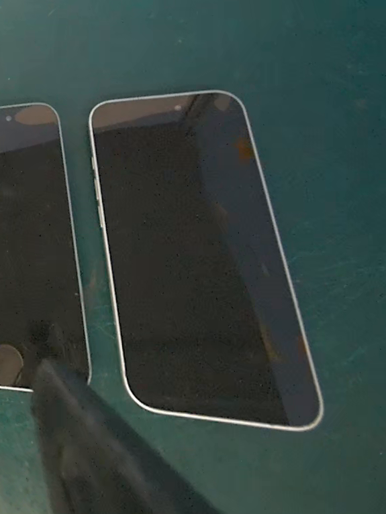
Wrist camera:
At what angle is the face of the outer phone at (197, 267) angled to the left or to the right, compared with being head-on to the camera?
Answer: to the right by 15°
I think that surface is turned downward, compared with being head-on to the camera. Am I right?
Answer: no
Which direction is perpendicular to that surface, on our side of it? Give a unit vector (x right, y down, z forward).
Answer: x=0.24, y=-0.18, z=-0.95
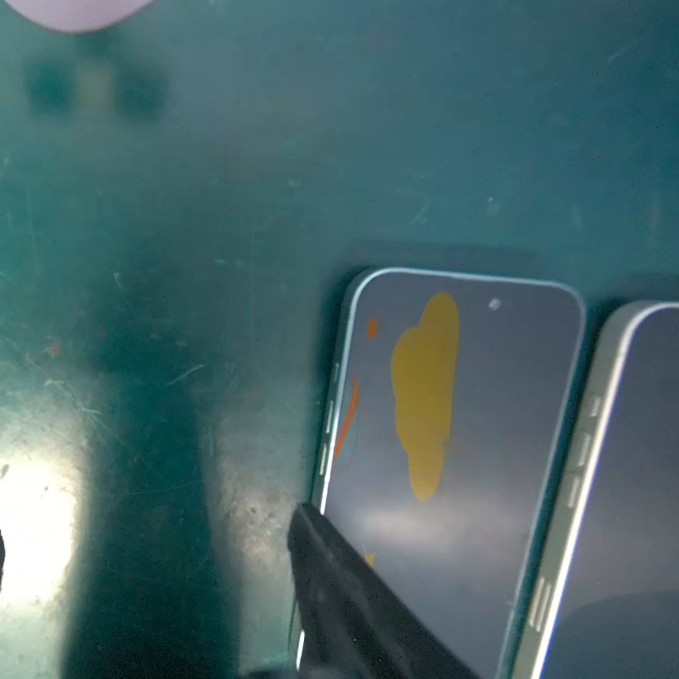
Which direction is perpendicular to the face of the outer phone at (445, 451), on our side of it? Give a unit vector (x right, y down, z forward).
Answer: x=0.44, y=0.19, z=-0.88
